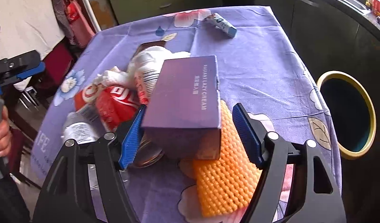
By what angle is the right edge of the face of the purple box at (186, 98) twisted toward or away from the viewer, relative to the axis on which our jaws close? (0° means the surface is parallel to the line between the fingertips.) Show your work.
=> Normal (right, down, forward): (-0.15, -0.53, -0.84)
Line between the fingertips: (1.00, 0.00, 0.01)
Result: toward by 10°
